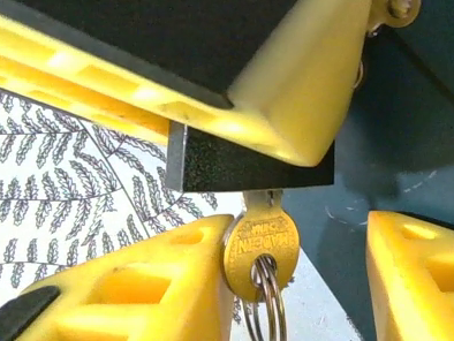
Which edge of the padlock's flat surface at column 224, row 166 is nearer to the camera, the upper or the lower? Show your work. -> Normal (right, down, forward): (0.40, 0.29, -0.87)
Result: The upper edge.
